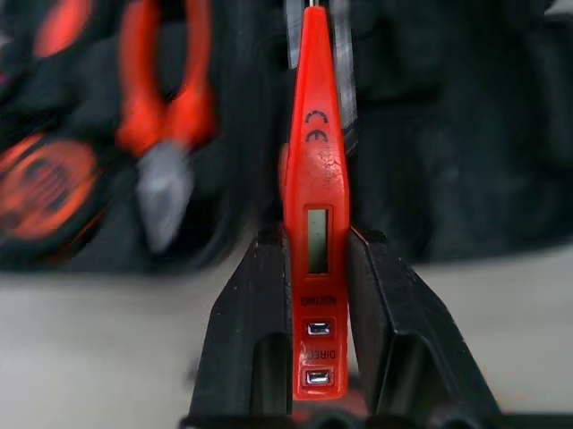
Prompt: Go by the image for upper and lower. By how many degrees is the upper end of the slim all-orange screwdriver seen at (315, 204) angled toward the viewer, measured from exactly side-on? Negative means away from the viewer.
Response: 2

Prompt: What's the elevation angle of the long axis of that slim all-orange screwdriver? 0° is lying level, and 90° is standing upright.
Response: 16 degrees

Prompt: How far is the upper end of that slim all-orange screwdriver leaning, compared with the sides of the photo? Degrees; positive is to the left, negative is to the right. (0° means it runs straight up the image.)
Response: 1

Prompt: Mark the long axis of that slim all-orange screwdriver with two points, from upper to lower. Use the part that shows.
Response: (311, 3) and (319, 400)

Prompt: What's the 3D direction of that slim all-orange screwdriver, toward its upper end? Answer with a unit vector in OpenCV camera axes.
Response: [-0.02, -1.00, -0.05]

